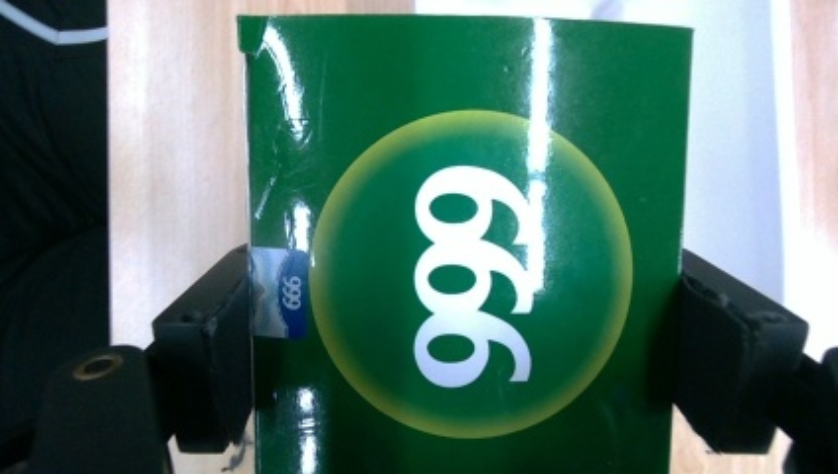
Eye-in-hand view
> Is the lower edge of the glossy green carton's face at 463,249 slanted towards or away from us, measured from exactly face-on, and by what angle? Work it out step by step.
Normal (right, down, forward): (0.02, 0.08, -1.00)
Result: 6° away from us
